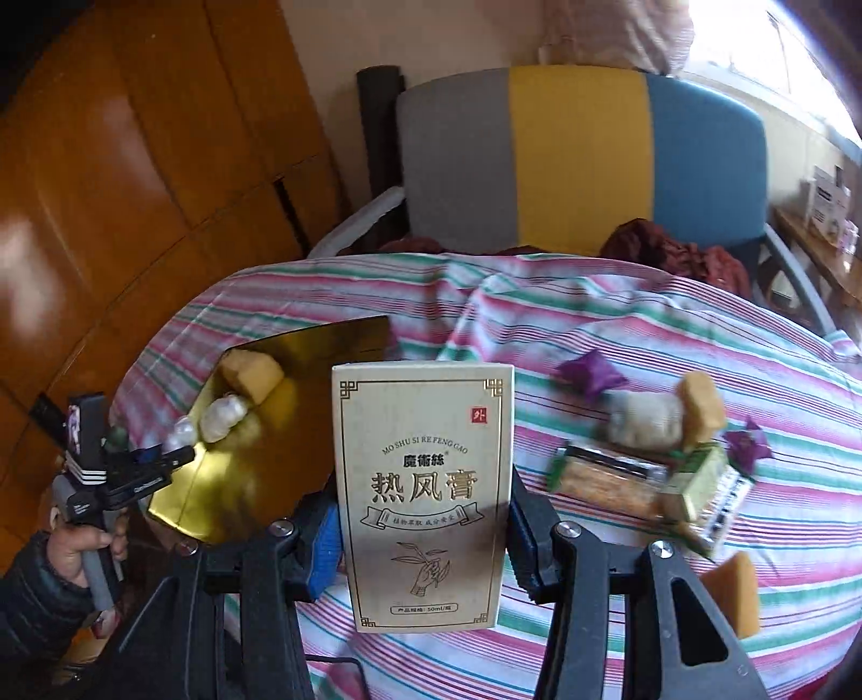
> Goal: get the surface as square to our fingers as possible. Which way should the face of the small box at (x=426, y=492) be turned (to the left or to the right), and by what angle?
turn it 2 deg left
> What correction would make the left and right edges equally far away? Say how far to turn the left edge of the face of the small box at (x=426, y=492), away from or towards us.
turn it 3 deg away from us
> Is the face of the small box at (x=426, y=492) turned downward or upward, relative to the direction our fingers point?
up
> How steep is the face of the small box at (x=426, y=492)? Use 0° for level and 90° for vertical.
45 deg
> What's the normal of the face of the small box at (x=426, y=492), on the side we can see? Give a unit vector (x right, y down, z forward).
x=0.06, y=-0.07, z=-1.00
